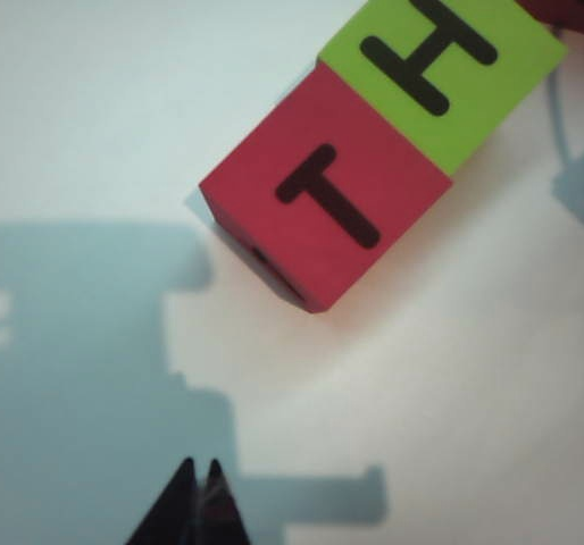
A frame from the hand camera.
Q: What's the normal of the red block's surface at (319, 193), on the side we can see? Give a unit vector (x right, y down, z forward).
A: [0.06, -0.09, -0.99]
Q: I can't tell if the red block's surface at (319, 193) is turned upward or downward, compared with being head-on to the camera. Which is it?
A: Up.
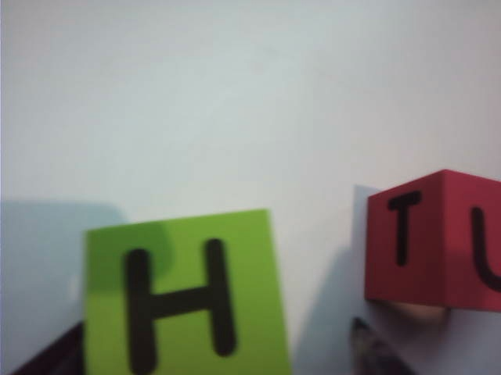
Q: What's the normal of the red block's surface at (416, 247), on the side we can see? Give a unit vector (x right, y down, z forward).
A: [-0.95, -0.20, -0.23]
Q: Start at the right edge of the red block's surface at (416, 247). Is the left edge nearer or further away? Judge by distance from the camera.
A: Further away.
